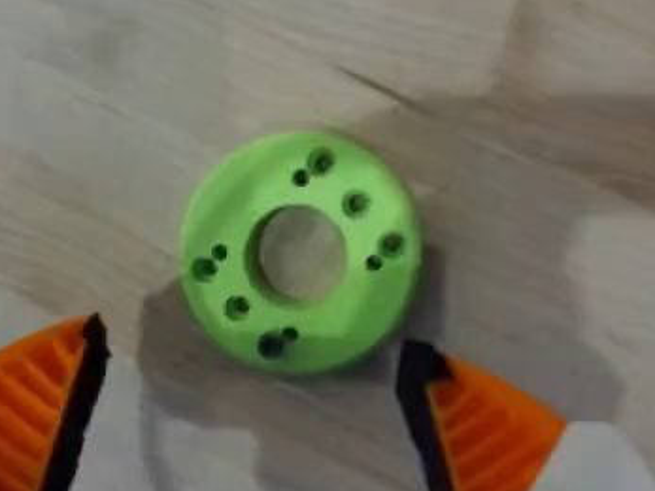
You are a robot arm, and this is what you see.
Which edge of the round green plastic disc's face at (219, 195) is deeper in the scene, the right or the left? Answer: left
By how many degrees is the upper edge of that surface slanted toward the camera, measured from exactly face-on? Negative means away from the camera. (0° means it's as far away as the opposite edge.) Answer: 1
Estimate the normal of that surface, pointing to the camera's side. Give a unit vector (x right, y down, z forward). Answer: (-0.10, 0.09, -0.99)
